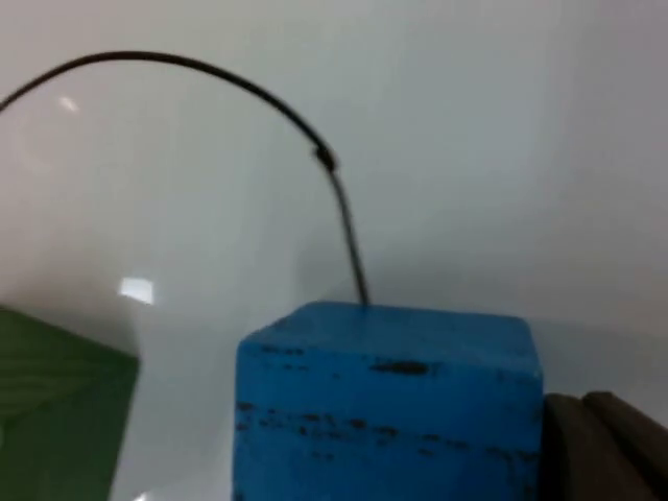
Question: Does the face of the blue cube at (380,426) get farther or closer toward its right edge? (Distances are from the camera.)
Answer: closer

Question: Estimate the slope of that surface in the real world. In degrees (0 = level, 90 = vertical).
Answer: 4 degrees

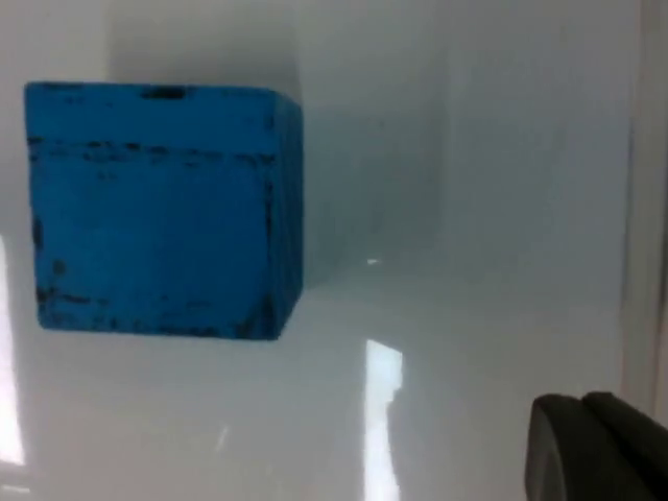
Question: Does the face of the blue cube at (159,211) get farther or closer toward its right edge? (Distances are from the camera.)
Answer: closer

